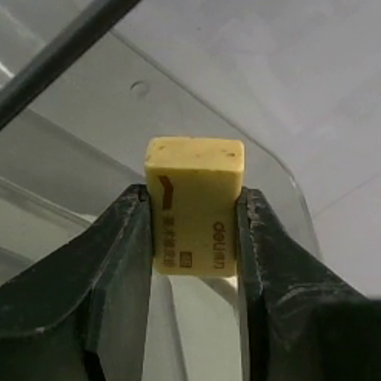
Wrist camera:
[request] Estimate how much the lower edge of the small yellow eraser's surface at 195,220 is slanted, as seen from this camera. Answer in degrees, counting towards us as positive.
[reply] -34
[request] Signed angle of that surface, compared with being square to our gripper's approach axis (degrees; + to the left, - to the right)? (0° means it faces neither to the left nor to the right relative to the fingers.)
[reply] 4
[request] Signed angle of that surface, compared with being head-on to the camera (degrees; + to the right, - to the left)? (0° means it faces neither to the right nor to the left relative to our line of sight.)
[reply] -7
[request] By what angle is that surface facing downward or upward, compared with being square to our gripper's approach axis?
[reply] 25° up
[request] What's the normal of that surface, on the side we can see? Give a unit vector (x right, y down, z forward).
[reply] [-0.11, 0.51, -0.85]
